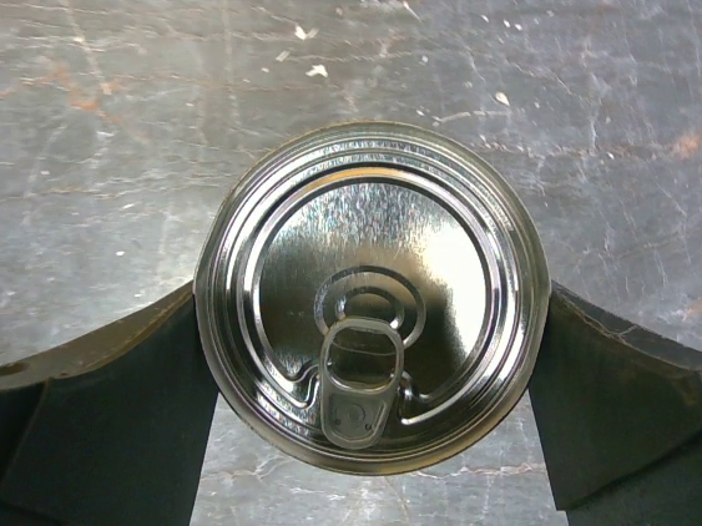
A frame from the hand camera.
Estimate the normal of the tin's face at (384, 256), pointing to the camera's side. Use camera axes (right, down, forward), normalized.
[-0.04, -0.03, -1.00]

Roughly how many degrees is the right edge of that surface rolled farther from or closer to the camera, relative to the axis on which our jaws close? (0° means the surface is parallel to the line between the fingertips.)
farther by 1 deg

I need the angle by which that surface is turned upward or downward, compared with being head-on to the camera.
up by 3 deg

